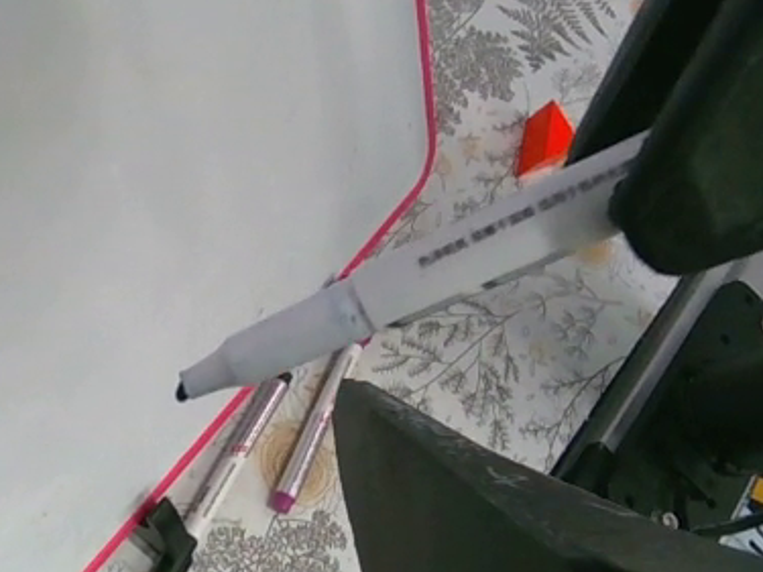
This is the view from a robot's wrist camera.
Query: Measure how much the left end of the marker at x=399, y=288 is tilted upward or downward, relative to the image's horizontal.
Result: Down by 25°.
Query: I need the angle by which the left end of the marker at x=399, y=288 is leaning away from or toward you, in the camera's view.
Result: Away by 9°.
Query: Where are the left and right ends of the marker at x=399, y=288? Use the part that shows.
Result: x=173, y=394 and x=663, y=164
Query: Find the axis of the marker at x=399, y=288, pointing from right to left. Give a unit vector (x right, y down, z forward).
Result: x=-0.89, y=0.44, z=0.16
